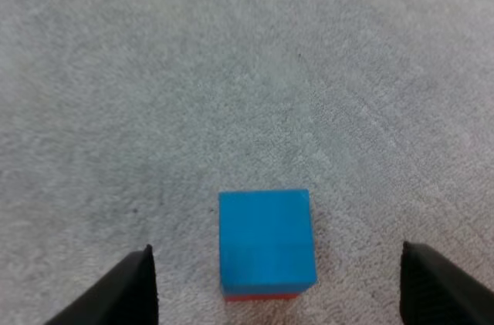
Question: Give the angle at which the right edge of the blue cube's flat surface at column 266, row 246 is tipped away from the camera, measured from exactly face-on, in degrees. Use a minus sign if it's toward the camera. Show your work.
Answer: Normal (right, down, forward): (0.04, -0.40, -0.91)
Result: 5

